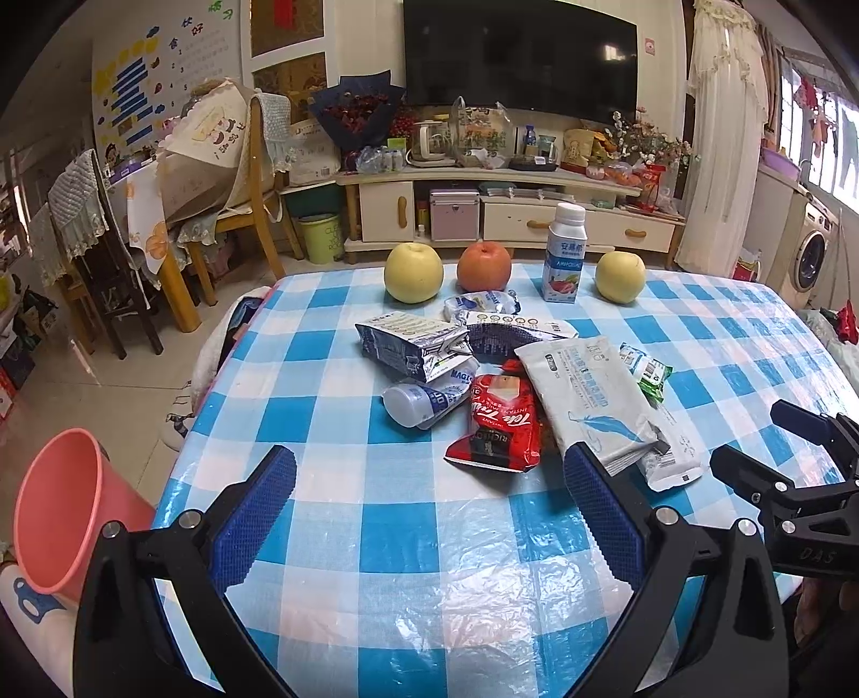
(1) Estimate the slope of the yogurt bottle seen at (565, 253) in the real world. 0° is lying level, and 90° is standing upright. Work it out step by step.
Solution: Ends: upper (570, 203); lower (557, 303)
Axis, lower to upper (right, down, forward): (-0.03, -0.83, -0.56)
Up: (-0.03, -0.76, -0.65)
Result: 84 degrees
